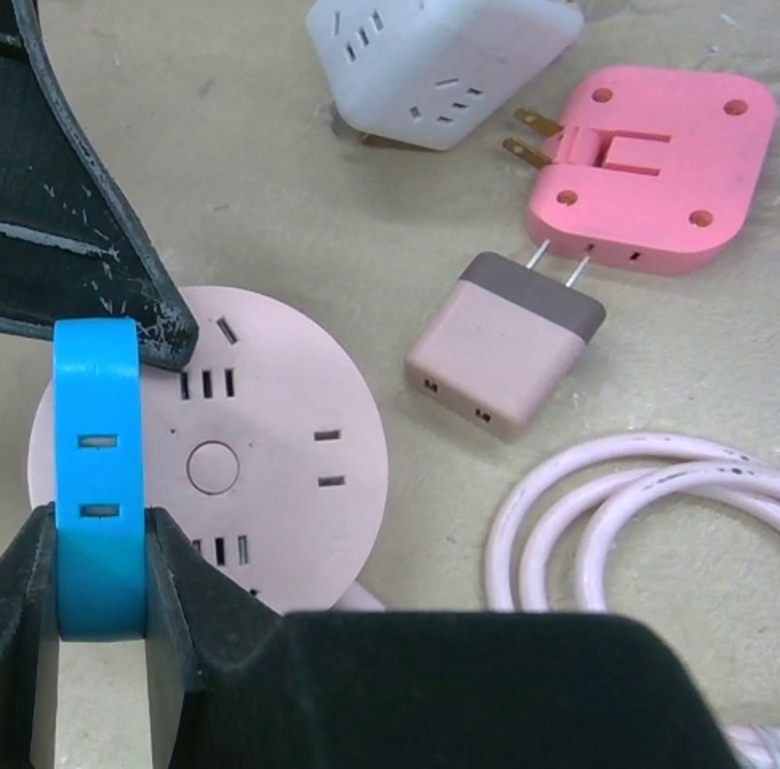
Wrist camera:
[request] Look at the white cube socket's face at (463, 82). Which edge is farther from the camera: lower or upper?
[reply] The lower edge.
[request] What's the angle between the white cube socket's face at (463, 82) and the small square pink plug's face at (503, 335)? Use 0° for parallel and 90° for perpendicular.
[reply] 89 deg.
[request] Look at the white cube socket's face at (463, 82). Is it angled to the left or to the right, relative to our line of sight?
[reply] To the right.
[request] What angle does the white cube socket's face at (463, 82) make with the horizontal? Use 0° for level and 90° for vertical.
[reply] 90 deg.
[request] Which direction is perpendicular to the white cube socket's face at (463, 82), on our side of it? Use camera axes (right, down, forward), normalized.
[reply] x=0.30, y=0.91, z=-0.30
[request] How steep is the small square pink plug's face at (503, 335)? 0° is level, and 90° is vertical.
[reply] 3 deg.
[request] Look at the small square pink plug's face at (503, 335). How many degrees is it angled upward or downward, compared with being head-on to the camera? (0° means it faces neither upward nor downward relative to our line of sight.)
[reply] Upward by 20 deg.
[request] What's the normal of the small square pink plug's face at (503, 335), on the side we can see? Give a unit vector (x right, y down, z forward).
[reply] x=-0.05, y=-0.28, z=-0.96
